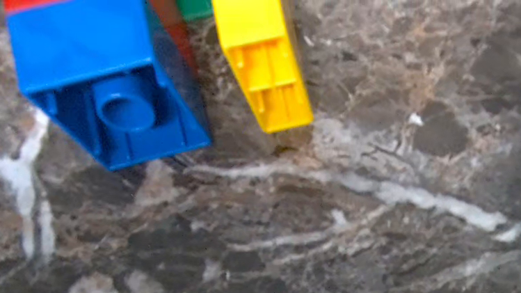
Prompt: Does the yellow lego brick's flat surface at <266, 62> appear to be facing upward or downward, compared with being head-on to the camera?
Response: down

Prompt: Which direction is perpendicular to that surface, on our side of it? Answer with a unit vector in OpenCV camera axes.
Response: (0.07, 0.82, -0.57)

